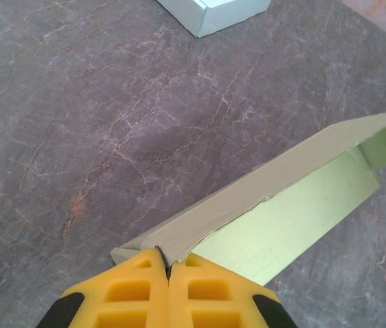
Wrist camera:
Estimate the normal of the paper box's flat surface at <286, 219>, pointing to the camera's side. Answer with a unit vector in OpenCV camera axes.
[0.42, -0.13, -0.90]
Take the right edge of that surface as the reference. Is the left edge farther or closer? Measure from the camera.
Closer.
